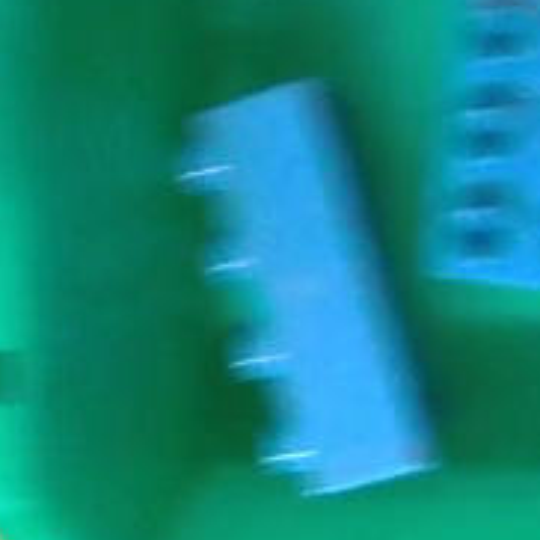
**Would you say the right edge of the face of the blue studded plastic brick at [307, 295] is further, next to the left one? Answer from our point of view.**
no

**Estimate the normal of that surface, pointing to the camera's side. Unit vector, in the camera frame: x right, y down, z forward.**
(-0.30, 0.09, -0.95)

